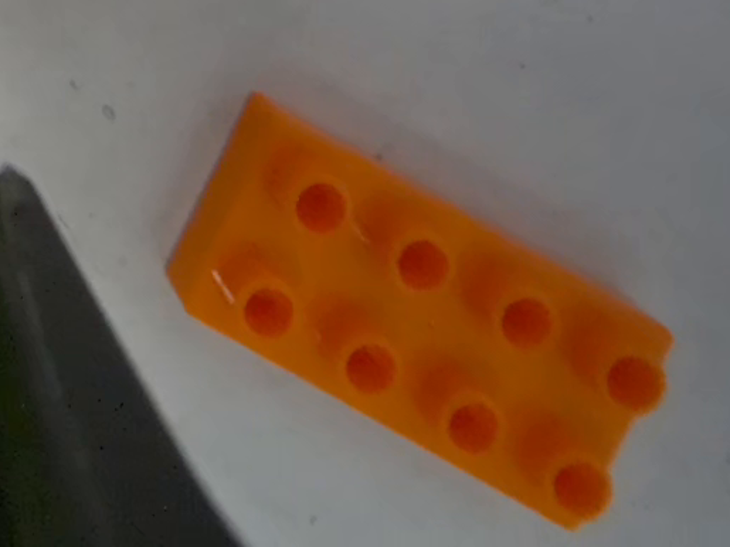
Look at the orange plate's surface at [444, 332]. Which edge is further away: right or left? the right edge
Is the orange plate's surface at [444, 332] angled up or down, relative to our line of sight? down
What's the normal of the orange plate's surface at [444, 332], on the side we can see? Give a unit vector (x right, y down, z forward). [0.42, 0.42, -0.80]
